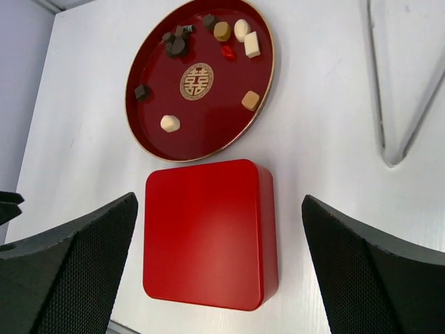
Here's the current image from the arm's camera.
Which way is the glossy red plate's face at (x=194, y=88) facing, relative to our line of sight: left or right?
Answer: Left.
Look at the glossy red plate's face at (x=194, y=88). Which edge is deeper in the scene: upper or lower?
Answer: The upper edge.
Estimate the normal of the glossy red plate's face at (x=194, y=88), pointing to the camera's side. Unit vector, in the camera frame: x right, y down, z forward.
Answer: x=-0.46, y=-0.15, z=-0.87
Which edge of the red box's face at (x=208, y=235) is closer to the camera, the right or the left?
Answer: The right edge.
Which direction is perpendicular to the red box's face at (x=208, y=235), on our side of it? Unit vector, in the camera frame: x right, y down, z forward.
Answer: x=-0.45, y=-0.18, z=-0.87
